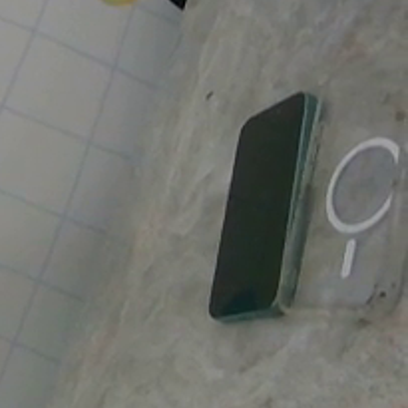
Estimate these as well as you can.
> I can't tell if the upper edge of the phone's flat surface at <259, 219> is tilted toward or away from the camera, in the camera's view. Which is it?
Away
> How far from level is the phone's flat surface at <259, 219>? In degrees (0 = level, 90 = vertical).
1°
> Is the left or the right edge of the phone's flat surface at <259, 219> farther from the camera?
Left
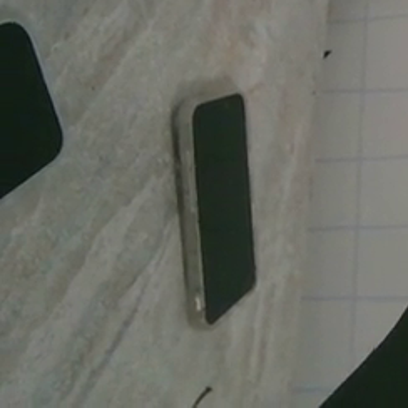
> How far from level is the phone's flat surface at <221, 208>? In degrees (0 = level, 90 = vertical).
1°
